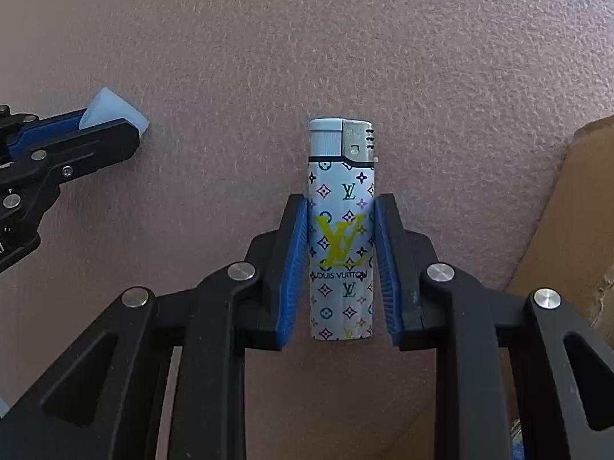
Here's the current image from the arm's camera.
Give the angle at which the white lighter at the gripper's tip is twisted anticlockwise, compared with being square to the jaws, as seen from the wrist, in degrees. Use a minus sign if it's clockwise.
0
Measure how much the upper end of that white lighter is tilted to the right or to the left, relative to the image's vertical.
0 deg.
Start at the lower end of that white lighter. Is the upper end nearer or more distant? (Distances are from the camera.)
Nearer.
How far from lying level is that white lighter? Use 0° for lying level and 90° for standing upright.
5 deg.
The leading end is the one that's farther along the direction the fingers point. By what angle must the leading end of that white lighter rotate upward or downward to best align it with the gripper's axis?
Turn it downward by 67 deg.
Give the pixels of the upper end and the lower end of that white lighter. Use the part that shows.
x=340, y=118 and x=339, y=340
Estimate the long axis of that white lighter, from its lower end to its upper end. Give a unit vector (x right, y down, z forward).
[0.00, -0.98, -0.19]
